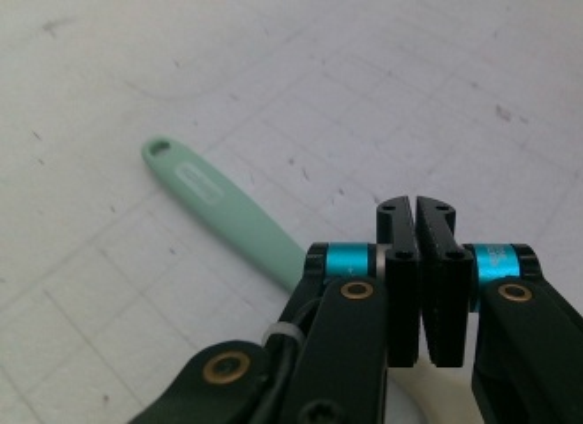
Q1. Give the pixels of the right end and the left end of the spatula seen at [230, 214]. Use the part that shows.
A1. [303, 278] and [148, 141]

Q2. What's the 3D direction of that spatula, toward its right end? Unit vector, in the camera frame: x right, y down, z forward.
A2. (0.67, 0.55, -0.49)

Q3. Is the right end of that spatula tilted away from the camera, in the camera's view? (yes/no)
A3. No.

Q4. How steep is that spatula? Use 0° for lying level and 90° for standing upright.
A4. 1°.

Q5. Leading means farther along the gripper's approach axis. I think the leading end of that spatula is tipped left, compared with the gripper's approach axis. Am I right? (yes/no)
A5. Yes.

